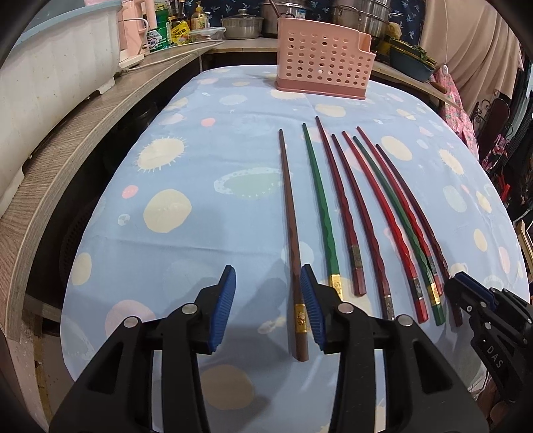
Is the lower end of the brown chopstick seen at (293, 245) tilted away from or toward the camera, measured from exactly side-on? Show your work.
Ends: lower (301, 361); upper (280, 129)
Axis, upper to lower (right, down, forward): x=0.02, y=0.83, z=-0.55
Result: Toward.

